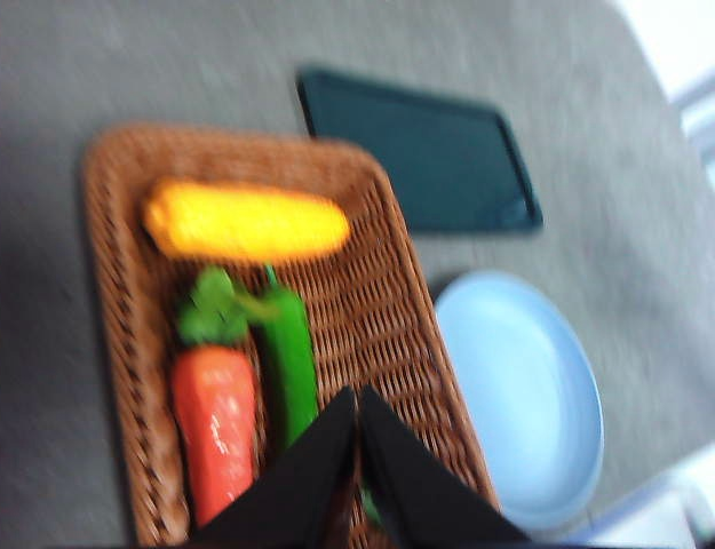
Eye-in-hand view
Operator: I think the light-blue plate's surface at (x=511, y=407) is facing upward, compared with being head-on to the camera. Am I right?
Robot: yes
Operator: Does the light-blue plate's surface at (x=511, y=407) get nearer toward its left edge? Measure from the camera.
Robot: yes
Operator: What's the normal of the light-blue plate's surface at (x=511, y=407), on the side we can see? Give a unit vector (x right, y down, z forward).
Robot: (0.52, -0.36, -0.78)
